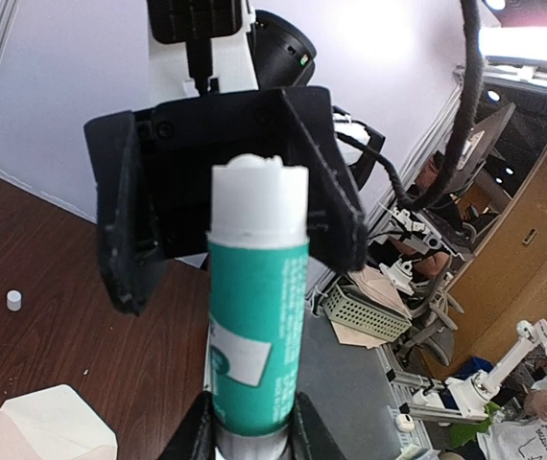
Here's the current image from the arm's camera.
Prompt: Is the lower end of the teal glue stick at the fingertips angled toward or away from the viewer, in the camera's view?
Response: Away from the viewer.

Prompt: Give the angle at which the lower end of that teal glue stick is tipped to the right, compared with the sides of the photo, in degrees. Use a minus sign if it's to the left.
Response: -1

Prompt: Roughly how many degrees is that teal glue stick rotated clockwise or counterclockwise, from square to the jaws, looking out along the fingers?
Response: 1° clockwise.

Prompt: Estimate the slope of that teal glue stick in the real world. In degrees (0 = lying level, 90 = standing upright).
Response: 59°.

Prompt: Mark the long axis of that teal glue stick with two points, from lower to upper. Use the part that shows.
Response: 252,441 and 259,154

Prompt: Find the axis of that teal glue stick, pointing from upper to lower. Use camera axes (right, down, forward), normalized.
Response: (-0.03, 0.98, 0.18)

